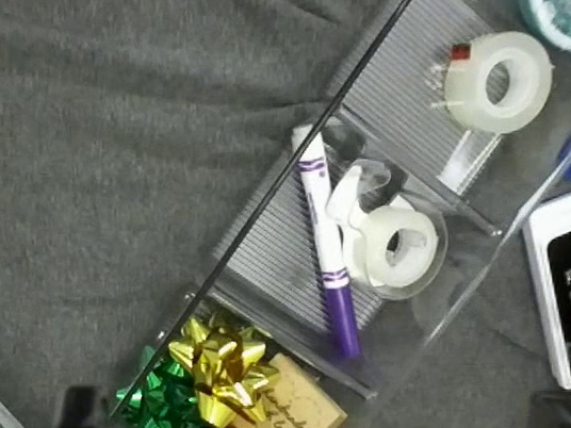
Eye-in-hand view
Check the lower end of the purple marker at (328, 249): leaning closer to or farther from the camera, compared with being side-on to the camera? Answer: Farther from the camera.
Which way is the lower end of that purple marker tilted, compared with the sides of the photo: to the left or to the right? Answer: To the right.
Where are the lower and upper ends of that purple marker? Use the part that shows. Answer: (349, 358) and (307, 137)
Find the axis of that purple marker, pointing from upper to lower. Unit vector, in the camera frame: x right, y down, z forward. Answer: [0.21, 0.96, 0.19]
